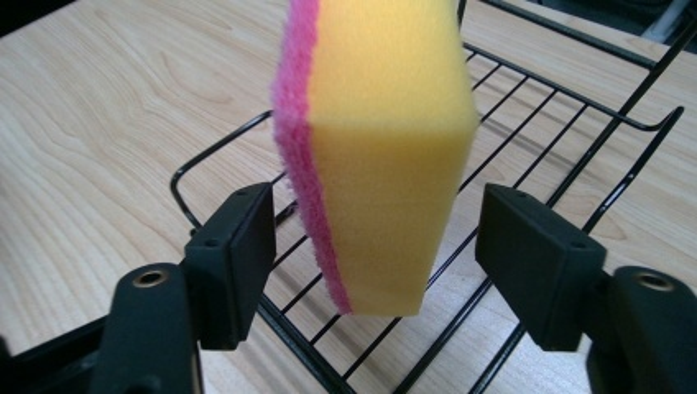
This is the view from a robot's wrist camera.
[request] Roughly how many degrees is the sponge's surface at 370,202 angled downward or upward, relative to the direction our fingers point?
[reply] 39 deg down
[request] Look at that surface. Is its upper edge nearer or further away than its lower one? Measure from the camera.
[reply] nearer
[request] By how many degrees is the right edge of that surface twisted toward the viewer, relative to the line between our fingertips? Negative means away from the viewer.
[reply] 6
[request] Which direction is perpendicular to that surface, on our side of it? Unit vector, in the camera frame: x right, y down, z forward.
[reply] (-0.11, 0.84, -0.54)
